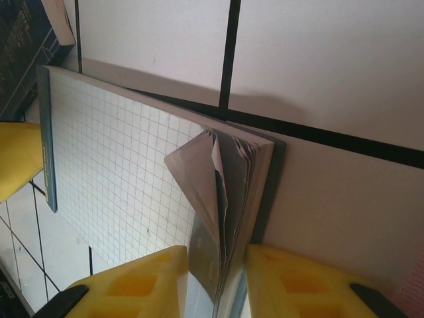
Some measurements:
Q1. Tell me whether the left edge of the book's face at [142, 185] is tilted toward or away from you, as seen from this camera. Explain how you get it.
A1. Normal (right, down, forward): [-0.62, 0.17, -0.76]
Result: Away from me

